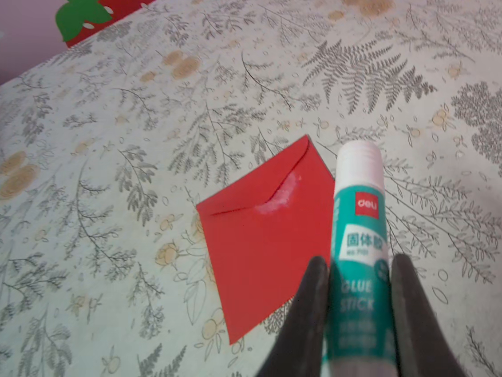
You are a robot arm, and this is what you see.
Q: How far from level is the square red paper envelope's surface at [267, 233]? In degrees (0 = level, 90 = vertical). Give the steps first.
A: Normal (right, down, forward): [-0.44, -0.44, -0.78]
Up: [-0.44, -0.46, -0.77]
Result: 1 deg
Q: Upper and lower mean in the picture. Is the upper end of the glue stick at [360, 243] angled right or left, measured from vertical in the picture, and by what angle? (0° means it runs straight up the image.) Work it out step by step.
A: Ends: upper [360, 140]; lower [359, 376]
Result: 0 deg
